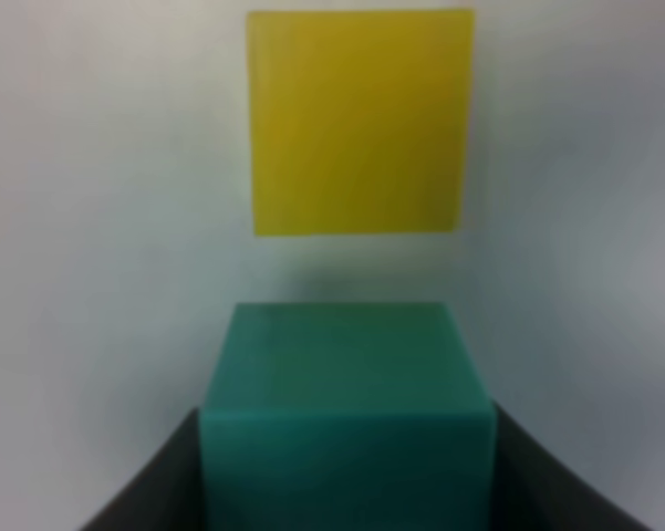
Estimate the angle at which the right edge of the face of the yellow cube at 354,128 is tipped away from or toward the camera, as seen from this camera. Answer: 7 degrees away
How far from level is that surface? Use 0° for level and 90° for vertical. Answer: 2 degrees
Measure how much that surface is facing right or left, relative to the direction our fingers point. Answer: 2 degrees right
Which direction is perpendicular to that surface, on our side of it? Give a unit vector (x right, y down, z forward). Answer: x=0.09, y=0.28, z=-0.96
